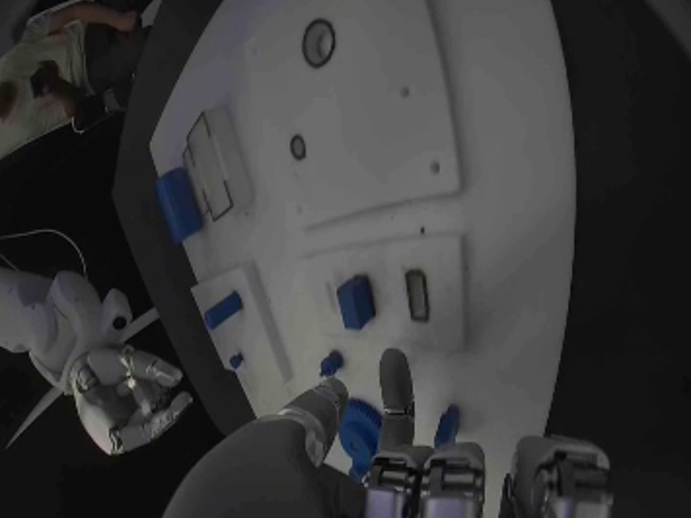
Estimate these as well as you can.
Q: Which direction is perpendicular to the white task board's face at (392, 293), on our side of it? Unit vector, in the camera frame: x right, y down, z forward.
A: (-0.59, 0.35, -0.73)
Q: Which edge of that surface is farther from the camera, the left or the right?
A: The left edge
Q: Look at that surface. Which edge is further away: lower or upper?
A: The lower edge
